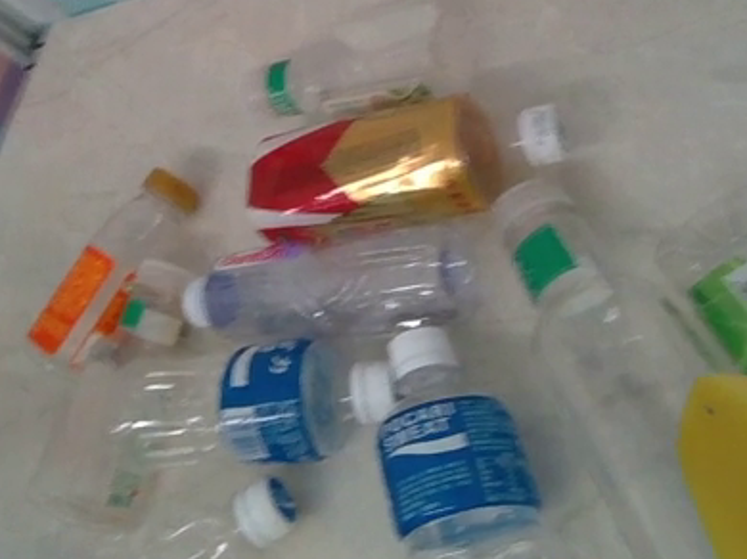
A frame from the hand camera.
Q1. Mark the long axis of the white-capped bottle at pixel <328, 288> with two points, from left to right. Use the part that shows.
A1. <184, 305> and <473, 271>

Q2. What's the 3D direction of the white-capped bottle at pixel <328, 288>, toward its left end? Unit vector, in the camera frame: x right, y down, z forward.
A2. (-0.86, 0.11, 0.50)

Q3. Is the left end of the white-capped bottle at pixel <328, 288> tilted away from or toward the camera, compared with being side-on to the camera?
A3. Away

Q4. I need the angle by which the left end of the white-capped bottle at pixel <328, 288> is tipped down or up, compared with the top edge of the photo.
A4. Down by 7 degrees

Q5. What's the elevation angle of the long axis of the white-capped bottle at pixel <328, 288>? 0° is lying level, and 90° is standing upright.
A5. 1 degree

